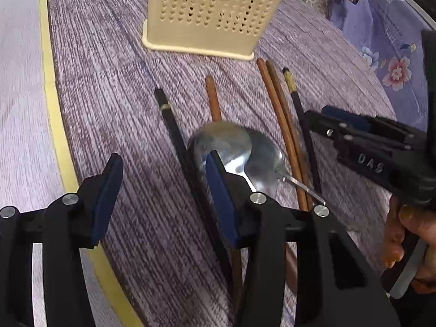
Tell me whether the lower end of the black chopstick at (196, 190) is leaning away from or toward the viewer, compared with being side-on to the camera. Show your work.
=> Ends: lower (235, 290); upper (157, 88)
Axis, upper to lower (right, down, forward): x=0.40, y=0.89, z=-0.23
Result: Toward the viewer
